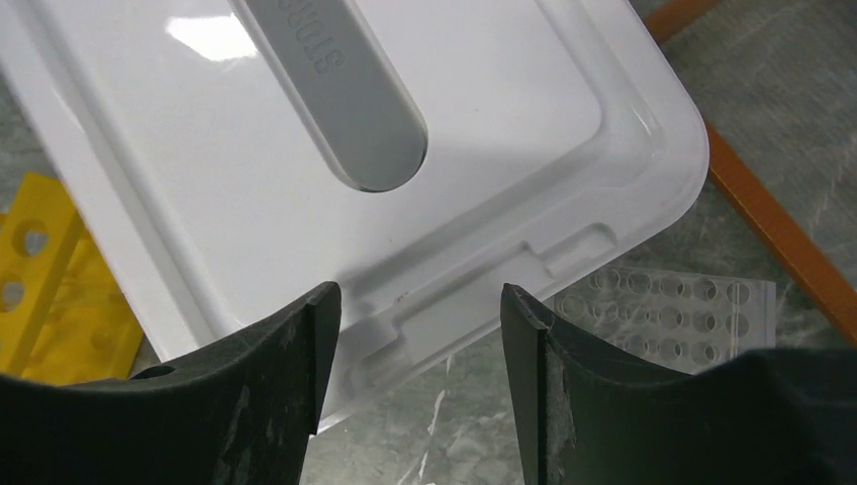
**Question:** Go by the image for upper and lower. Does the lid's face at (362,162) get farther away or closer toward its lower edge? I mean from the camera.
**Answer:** Closer.

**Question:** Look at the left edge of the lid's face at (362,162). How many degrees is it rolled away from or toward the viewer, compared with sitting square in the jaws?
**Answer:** Toward by 1 degree.

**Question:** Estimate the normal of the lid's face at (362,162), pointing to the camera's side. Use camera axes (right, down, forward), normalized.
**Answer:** (-0.01, -0.13, -0.99)

